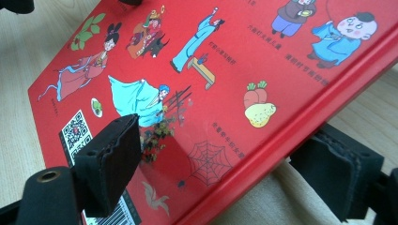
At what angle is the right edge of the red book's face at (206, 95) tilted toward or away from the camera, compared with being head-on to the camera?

25 degrees toward the camera

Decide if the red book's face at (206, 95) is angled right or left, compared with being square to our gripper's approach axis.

left

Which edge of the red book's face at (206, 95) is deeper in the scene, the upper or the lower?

the upper edge

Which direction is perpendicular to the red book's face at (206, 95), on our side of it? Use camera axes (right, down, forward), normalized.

(-0.43, -0.26, -0.86)

